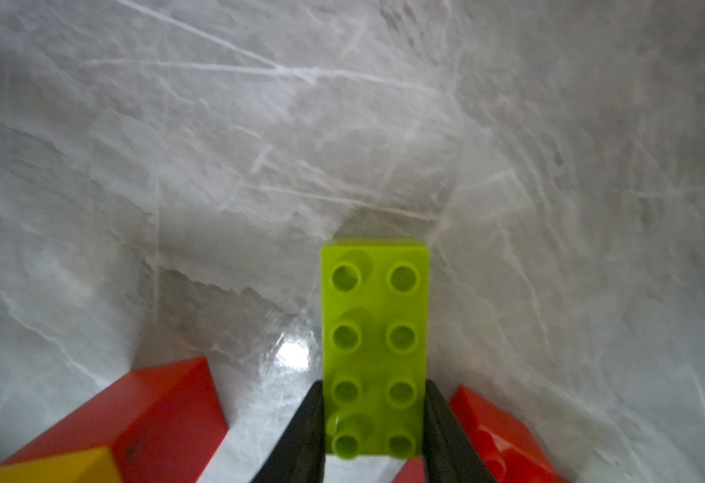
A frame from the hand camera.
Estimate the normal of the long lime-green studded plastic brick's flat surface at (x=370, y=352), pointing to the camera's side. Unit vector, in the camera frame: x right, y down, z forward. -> x=-0.08, y=0.08, z=-0.99
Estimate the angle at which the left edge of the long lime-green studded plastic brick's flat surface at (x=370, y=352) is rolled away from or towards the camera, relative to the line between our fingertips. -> 0°
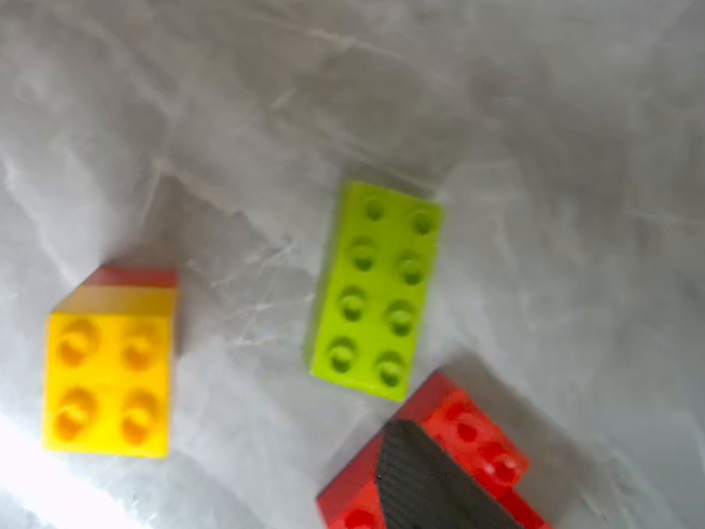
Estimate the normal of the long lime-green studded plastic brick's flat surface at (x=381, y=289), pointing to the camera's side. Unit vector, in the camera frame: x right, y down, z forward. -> x=0.23, y=0.12, z=-0.97
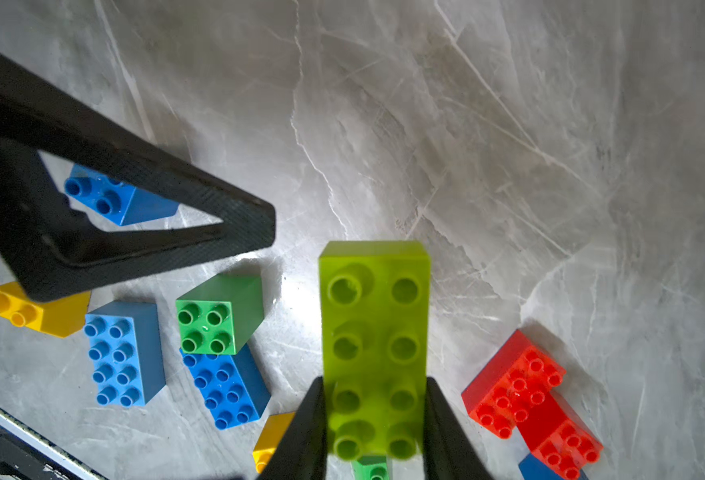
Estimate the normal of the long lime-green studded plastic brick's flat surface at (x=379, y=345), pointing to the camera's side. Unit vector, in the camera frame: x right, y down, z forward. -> x=-0.08, y=0.20, z=-0.98
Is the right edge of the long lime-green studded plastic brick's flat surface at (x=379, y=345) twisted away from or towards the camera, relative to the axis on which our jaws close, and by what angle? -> 0°
